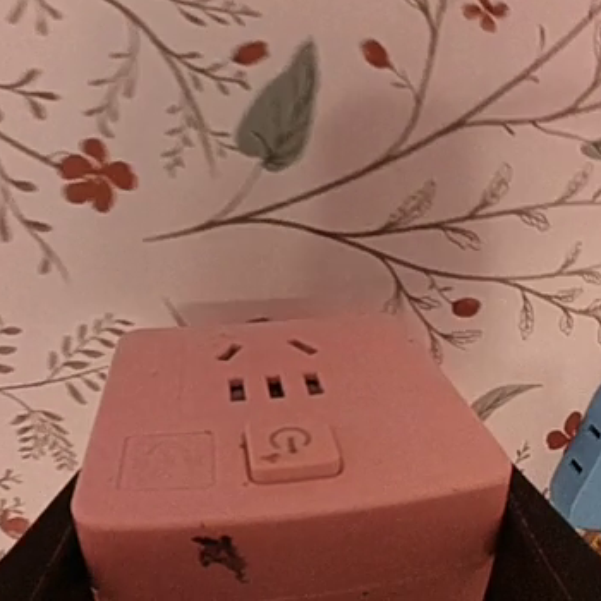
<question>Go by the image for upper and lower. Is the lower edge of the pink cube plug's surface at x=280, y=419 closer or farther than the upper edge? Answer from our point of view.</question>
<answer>closer</answer>
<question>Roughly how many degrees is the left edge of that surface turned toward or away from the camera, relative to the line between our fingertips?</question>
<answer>0 deg</answer>
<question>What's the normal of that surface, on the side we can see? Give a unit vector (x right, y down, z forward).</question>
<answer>x=-0.02, y=-0.92, z=-0.39</answer>
